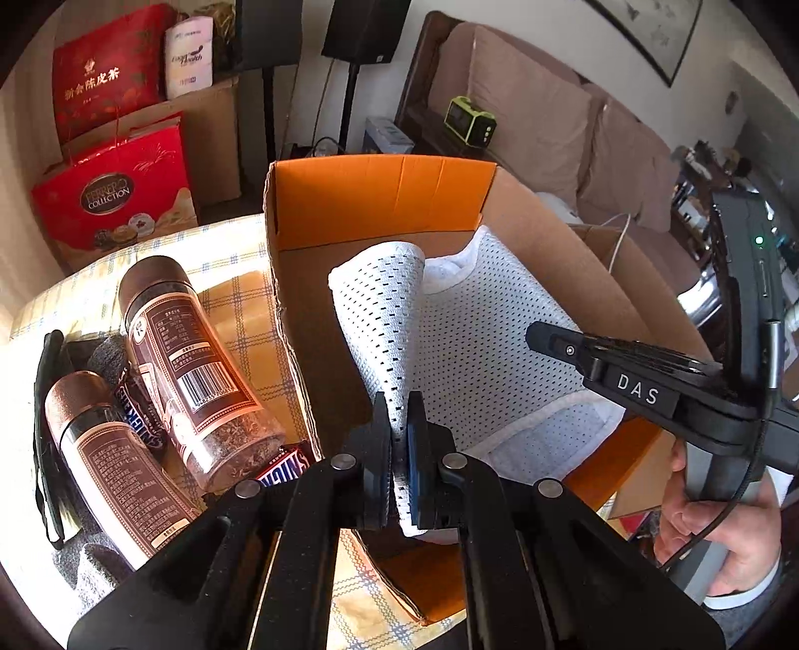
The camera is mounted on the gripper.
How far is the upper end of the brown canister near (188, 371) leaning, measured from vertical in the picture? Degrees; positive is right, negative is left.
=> -27
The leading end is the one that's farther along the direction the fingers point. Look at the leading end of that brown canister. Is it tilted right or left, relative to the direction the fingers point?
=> left
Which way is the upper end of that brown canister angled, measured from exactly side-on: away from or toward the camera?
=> away from the camera
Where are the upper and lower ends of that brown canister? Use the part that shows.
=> (143, 258) and (251, 474)
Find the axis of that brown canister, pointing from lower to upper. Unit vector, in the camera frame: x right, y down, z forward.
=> x=-0.69, y=-0.68, z=0.26
